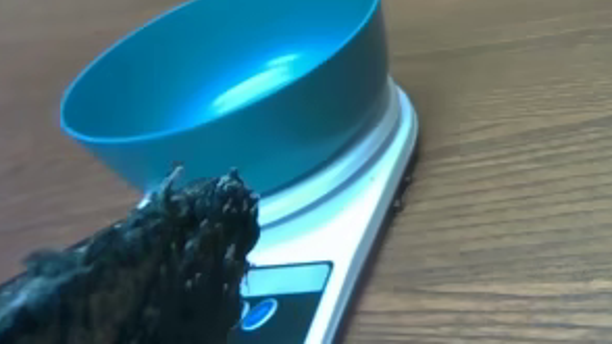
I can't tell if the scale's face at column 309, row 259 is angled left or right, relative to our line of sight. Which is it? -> left
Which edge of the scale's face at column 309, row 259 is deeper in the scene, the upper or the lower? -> upper
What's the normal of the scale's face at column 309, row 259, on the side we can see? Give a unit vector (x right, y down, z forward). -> x=-0.39, y=-0.69, z=-0.61
